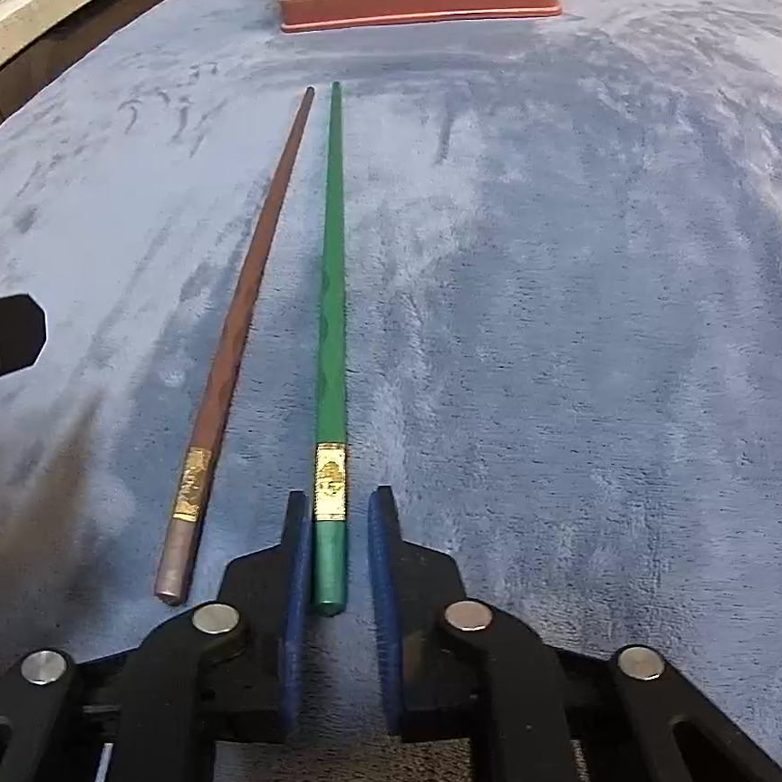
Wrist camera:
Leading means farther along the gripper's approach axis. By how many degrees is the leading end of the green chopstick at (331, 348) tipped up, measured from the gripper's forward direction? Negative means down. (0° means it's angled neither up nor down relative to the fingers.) 38
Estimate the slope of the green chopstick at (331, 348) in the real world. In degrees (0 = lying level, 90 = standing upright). 1°
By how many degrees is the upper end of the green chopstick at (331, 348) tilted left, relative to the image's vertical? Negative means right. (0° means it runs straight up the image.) -1
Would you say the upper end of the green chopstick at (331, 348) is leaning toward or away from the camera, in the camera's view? away from the camera
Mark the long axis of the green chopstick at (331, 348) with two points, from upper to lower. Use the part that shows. (336, 82) and (329, 614)
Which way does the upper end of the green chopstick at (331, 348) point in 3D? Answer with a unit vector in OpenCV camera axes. [-0.05, -0.81, 0.58]
